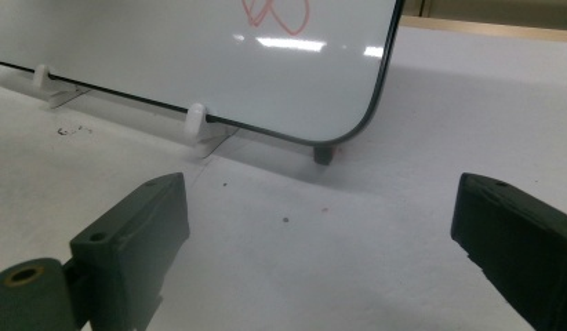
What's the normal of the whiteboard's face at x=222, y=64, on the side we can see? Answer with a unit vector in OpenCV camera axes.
x=-0.41, y=0.05, z=-0.91
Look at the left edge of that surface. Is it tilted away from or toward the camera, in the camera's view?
away from the camera
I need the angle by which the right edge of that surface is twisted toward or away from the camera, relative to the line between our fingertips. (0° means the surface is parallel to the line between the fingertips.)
toward the camera by 23°
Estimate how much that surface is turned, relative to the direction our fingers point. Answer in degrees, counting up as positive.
15
